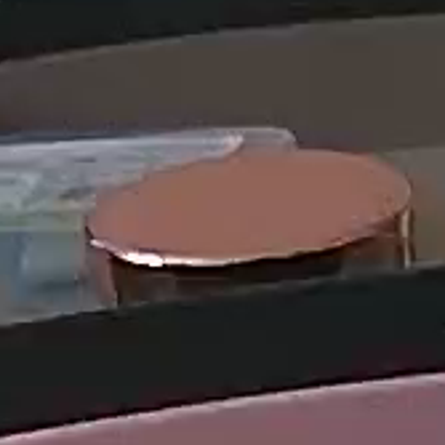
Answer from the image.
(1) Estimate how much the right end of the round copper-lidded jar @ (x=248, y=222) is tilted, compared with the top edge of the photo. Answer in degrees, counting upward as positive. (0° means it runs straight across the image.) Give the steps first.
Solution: Ends: right (x=410, y=200); left (x=87, y=250)
Result: 9
